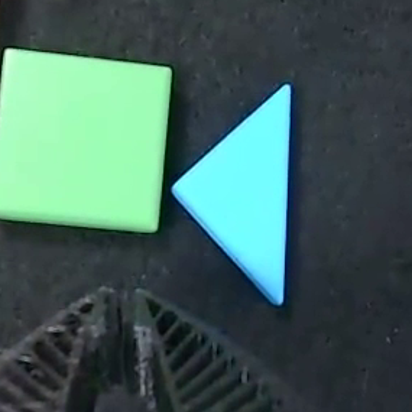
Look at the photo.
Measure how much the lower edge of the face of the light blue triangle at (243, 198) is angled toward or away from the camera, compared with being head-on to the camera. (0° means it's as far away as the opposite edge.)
toward by 6 degrees
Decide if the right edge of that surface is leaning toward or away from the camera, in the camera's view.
away
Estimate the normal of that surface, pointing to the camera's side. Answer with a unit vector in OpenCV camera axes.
x=0.10, y=-0.09, z=-0.99
